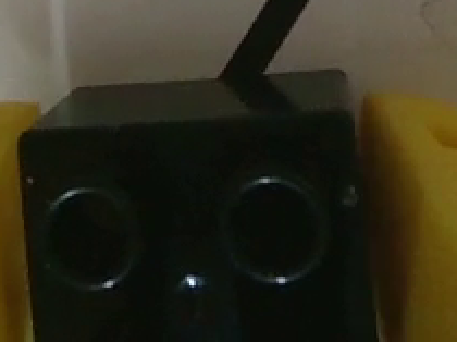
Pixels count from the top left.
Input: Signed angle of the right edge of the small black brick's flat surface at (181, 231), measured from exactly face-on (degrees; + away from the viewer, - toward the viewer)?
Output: -5
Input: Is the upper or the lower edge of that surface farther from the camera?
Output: lower
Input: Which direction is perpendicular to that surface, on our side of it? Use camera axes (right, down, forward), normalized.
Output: [-0.03, 0.23, -0.97]
